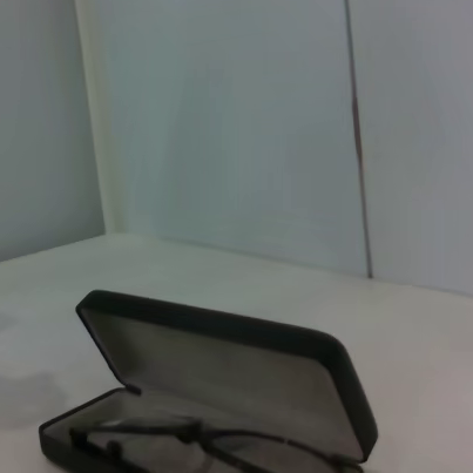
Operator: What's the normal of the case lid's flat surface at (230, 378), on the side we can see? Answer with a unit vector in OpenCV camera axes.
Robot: x=-0.49, y=0.64, z=-0.59
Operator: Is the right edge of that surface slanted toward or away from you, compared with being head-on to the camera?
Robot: Toward
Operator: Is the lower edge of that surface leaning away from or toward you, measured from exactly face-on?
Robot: Away
